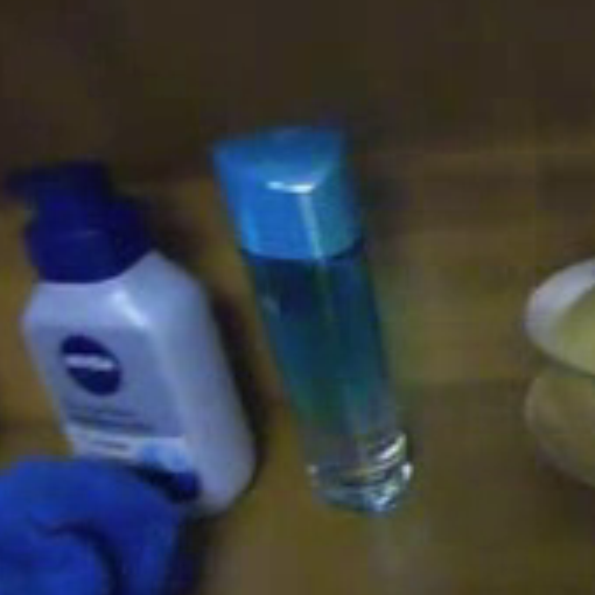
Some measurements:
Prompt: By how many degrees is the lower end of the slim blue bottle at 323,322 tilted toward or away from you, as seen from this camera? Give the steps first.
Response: Ends: lower 378,514; upper 272,129
Axis, upper to lower (right, down, forward): [0.22, 0.86, 0.45]
Result: 30 degrees away

